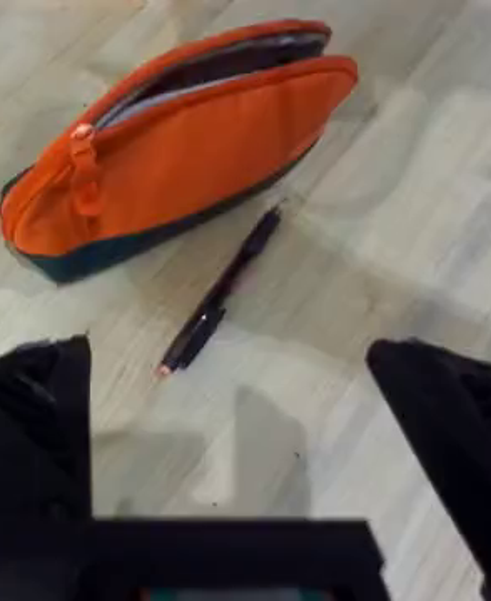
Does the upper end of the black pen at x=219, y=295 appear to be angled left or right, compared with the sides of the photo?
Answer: Right
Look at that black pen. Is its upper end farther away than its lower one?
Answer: Yep
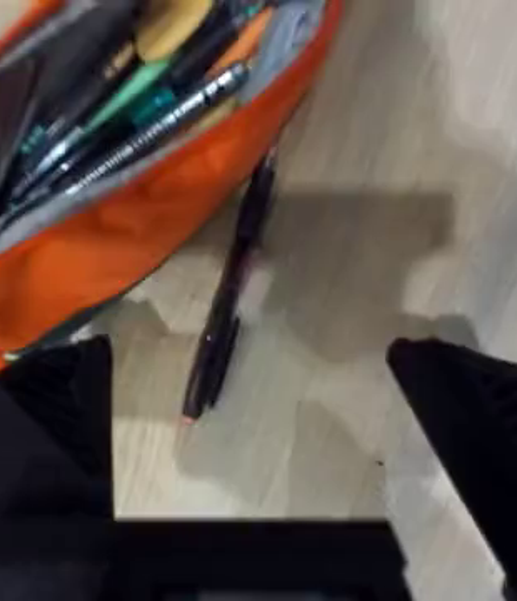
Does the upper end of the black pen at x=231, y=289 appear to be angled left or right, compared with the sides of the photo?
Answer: Right
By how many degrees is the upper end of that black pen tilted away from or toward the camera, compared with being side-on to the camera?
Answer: Away from the camera by 1 deg
